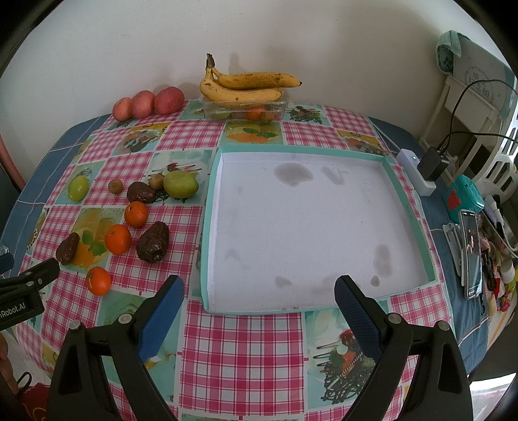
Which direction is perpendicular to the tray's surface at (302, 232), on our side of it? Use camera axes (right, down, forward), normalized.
(0.04, -0.56, -0.83)

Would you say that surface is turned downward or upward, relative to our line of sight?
Up.

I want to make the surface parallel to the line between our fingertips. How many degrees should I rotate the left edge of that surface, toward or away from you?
Turn it 2° away from me.

